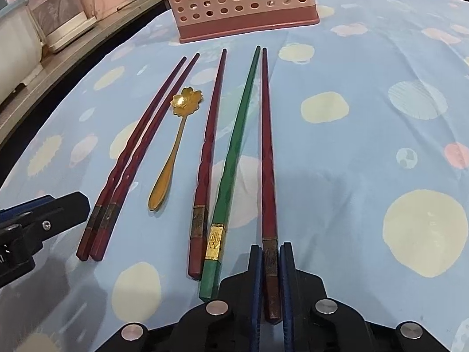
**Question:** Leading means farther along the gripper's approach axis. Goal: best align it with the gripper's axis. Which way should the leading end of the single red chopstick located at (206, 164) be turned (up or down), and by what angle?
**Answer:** turn it down by 37 deg

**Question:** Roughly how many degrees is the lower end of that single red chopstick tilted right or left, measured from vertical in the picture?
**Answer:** left by 7 deg

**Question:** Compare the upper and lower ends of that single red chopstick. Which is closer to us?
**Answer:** the lower end

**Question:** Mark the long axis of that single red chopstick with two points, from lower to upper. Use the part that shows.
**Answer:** (195, 280) and (224, 49)

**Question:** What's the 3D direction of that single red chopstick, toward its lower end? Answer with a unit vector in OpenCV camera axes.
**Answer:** [-0.02, 0.77, -0.64]

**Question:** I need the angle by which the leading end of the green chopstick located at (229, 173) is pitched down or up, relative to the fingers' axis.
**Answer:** up by 38 deg

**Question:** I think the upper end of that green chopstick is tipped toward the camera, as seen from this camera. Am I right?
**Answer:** no

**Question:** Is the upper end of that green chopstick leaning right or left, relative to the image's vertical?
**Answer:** right

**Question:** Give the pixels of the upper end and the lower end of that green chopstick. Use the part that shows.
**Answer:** (259, 46) and (206, 302)

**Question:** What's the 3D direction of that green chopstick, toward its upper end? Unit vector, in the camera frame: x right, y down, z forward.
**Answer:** [0.15, -0.78, 0.61]

